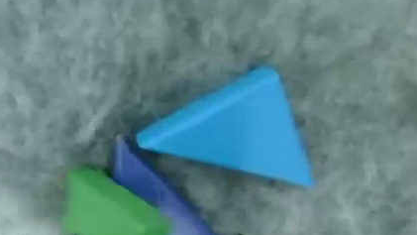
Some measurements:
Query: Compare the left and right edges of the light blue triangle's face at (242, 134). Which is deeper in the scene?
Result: right
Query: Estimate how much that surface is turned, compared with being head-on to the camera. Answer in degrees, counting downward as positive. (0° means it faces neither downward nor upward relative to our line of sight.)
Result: 22
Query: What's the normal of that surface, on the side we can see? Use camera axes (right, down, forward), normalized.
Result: x=0.18, y=0.33, z=-0.93
